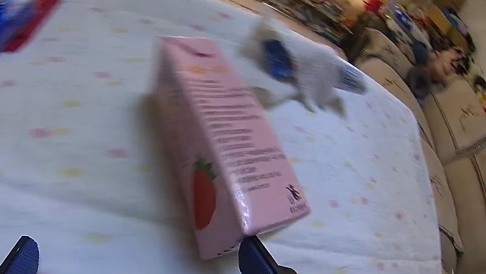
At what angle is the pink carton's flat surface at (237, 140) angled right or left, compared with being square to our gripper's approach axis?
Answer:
right by 8 deg
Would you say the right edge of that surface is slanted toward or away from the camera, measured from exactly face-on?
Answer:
away from the camera
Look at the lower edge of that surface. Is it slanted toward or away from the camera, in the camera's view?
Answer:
toward the camera
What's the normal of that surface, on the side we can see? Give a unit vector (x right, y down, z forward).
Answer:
(0.44, -0.55, -0.71)
